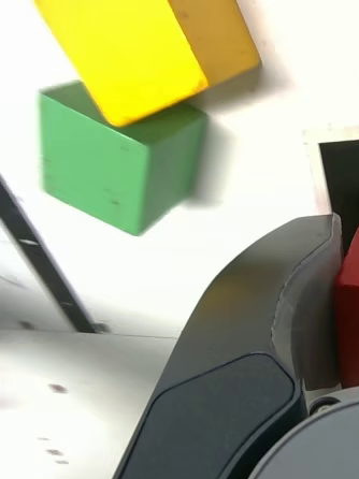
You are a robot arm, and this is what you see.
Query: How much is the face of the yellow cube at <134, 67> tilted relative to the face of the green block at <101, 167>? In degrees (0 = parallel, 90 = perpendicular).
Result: 4 degrees
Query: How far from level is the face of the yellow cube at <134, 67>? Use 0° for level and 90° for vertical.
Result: 2 degrees
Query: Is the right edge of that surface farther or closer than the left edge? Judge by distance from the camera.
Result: Closer
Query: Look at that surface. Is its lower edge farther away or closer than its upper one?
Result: Farther away
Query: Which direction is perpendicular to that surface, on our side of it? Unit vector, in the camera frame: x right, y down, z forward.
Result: [-0.49, 0.54, -0.68]
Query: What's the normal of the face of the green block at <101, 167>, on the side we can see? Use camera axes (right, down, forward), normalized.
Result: [-0.47, 0.50, -0.73]
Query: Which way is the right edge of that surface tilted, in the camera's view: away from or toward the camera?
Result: Toward
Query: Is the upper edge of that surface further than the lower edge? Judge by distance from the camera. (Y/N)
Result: N
